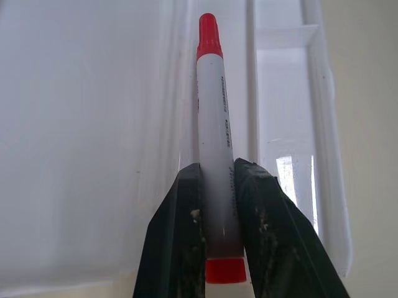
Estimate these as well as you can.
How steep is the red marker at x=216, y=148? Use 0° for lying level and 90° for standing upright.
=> 13°
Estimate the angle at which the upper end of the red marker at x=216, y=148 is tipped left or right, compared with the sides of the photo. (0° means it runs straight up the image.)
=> left by 4°
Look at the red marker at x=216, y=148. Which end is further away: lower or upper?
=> upper
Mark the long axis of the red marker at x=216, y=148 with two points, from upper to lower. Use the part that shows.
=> x=206, y=13 and x=226, y=282
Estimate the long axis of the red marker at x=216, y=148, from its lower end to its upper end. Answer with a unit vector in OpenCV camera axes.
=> [-0.03, -0.87, 0.49]
